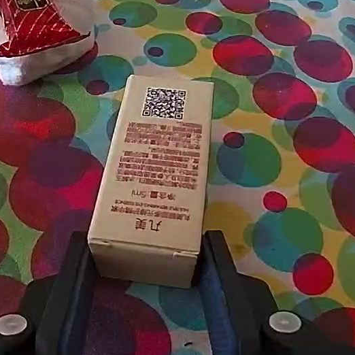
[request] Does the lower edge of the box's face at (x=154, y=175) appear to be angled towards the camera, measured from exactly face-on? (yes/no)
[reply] yes
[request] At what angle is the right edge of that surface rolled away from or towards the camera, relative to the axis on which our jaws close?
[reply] 0°
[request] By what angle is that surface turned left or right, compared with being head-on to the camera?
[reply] 2° right
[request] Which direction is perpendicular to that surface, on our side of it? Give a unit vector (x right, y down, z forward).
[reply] x=0.07, y=-0.51, z=-0.86
